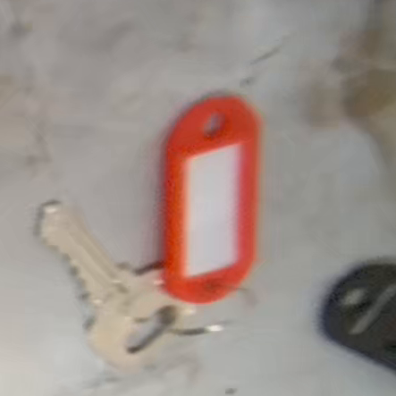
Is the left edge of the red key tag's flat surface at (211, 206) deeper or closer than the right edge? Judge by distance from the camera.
closer
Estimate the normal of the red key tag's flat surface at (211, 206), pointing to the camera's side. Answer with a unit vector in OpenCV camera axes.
(0.72, 0.07, -0.69)
